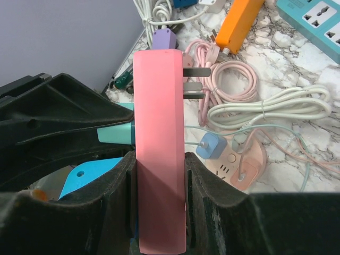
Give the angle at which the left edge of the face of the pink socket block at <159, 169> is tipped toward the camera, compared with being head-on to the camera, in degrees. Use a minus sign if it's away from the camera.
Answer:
-7
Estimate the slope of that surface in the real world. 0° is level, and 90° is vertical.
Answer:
37 degrees
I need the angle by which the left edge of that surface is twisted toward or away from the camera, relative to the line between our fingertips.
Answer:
away by 3 degrees
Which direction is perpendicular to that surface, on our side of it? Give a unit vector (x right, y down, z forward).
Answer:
x=-0.06, y=0.00, z=-1.00
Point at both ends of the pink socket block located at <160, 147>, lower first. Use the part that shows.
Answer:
<162, 254> and <158, 49>
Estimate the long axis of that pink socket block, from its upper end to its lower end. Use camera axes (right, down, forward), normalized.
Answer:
x=0.02, y=1.00, z=-0.01
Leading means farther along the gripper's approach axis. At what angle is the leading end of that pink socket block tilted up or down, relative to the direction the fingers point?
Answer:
up by 40 degrees
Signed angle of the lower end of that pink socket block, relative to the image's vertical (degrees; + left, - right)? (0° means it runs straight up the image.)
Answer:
-1
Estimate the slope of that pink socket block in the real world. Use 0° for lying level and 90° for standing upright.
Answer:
12 degrees
